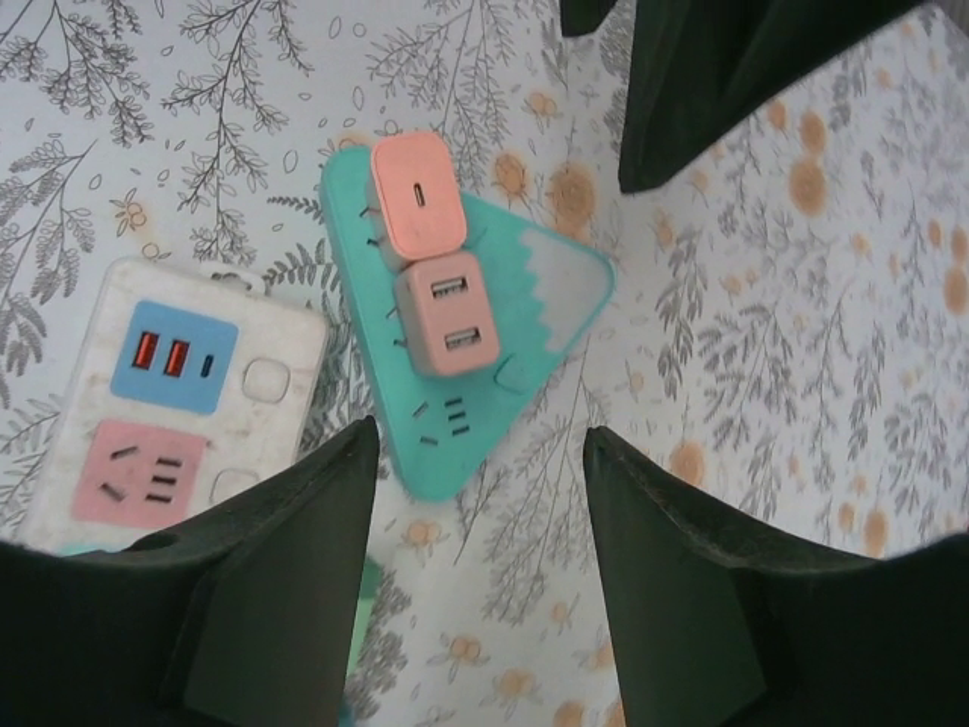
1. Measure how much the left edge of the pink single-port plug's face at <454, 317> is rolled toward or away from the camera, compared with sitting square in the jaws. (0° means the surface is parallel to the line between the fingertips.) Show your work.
Normal (right, down, forward): [0.28, 0.06, -0.96]
Line between the fingertips: [1.00, 0.00, -0.01]
Result: toward by 17 degrees
